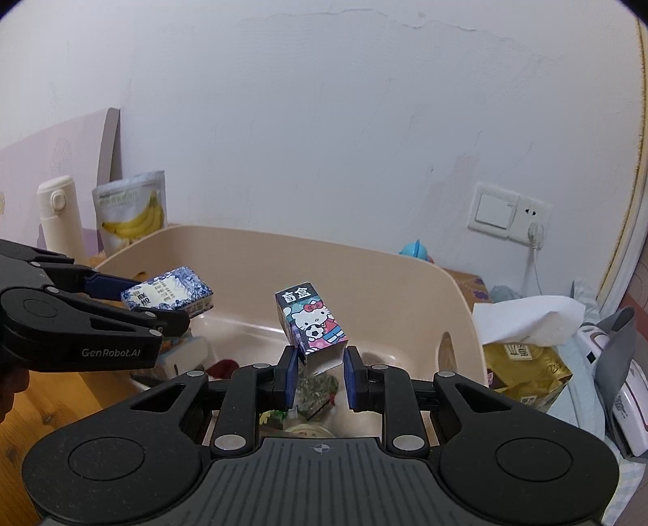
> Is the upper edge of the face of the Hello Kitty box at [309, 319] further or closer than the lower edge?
Further
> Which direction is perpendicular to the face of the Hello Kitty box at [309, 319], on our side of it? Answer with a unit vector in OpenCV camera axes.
x=-0.01, y=-0.78, z=-0.62
